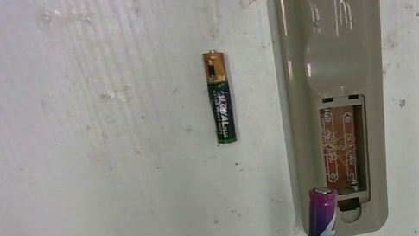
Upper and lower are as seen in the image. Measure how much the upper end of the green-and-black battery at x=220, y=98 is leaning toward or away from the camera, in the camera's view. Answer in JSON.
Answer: {"direction": "toward", "degrees": 3}
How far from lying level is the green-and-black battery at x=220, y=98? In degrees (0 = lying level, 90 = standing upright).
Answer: 1 deg.
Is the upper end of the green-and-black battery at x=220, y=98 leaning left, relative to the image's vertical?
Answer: Yes.
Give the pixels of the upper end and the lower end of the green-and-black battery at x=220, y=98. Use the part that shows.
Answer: x=211, y=51 and x=229, y=142
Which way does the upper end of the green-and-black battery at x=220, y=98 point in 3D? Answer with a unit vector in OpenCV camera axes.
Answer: x=-0.17, y=-0.98, z=-0.10
